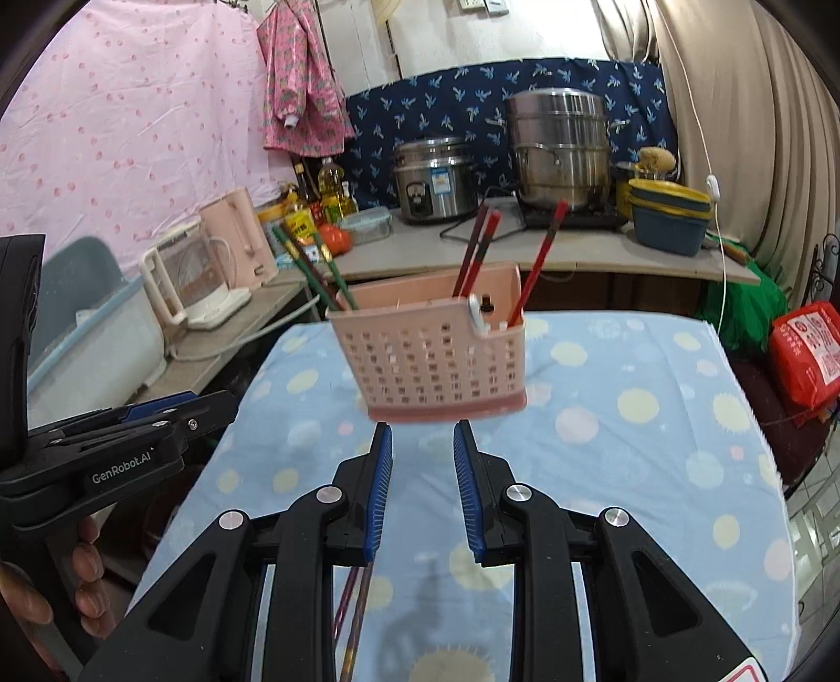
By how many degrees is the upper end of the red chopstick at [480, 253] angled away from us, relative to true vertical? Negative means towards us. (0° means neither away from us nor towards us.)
-4
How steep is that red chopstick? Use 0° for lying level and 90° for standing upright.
63°
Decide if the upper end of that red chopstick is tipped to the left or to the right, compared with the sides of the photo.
to the right
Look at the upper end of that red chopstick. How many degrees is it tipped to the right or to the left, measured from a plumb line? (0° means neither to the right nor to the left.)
26° to the right
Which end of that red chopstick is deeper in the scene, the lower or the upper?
the lower end
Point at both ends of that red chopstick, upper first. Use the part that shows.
[497, 210] and [463, 297]
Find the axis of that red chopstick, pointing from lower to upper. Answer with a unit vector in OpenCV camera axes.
[0.25, -0.74, -0.63]
